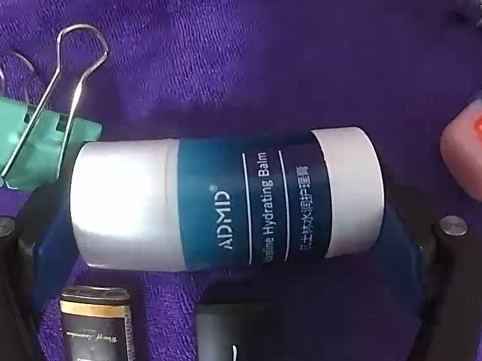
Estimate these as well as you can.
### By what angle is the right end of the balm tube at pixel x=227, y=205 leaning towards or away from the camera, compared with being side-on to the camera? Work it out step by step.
Ends: right x=383, y=188; left x=70, y=205
Axis, left to right (right, down, forward): (0.99, -0.06, 0.08)
Result: 3° away from the camera

